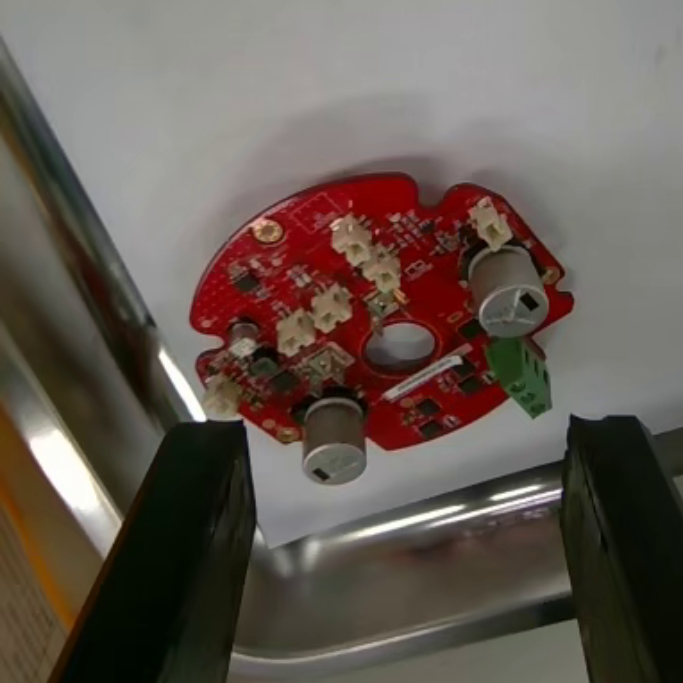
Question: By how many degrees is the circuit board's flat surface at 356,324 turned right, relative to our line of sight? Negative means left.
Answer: 6

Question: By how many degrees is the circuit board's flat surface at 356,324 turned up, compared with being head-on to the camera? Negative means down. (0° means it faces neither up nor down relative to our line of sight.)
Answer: -44

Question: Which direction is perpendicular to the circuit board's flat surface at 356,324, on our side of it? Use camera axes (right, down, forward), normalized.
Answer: (0.05, 0.71, -0.70)

